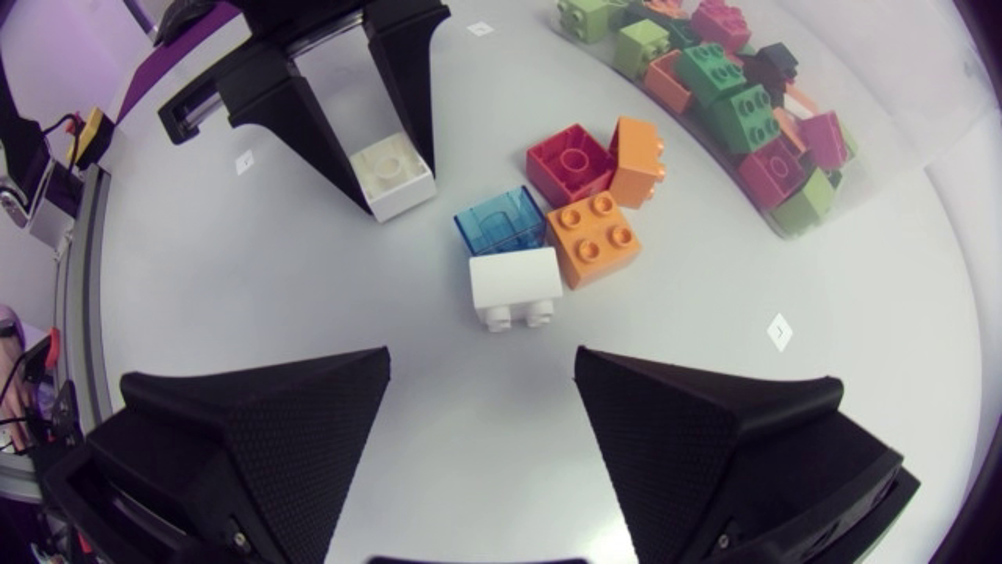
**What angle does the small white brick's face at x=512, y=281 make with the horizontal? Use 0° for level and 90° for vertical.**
4°

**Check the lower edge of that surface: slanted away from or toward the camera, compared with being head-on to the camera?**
toward

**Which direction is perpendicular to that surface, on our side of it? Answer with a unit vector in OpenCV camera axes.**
x=-0.04, y=-0.23, z=-0.97

